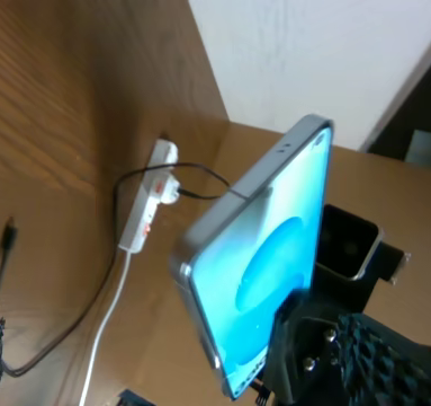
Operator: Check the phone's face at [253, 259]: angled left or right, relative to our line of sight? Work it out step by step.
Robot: Normal (right, down, forward): (0.72, 0.46, -0.52)
Result: Right.
